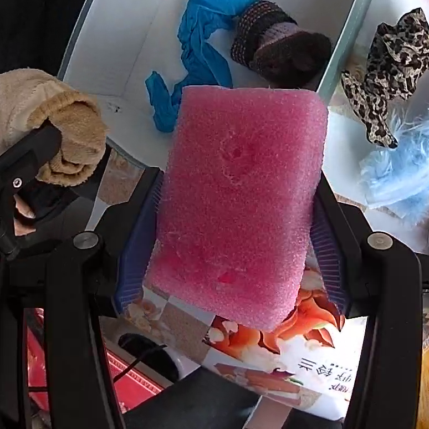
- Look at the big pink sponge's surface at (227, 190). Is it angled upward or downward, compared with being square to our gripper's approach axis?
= up
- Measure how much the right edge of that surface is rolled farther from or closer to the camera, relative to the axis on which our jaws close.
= closer by 25°
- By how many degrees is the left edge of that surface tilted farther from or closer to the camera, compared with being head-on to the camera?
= farther by 25°
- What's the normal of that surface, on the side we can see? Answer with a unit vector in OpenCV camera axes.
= (-0.46, 0.03, -0.89)
